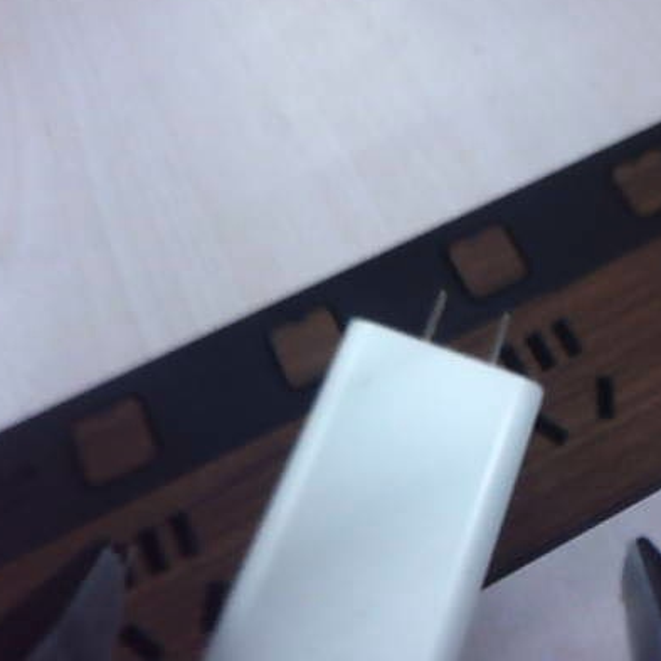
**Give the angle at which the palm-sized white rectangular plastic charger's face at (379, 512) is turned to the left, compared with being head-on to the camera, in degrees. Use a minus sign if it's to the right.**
7

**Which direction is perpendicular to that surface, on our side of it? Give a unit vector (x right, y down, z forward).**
x=-0.17, y=-0.33, z=-0.93

